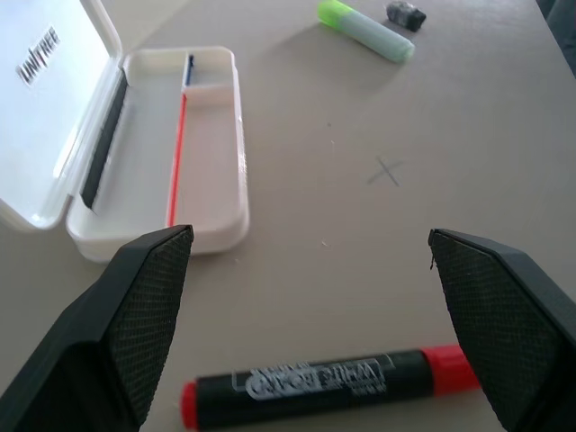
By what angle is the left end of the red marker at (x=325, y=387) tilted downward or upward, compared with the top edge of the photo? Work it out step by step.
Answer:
Ends: left (x=181, y=406); right (x=473, y=366)
Result: 8° down
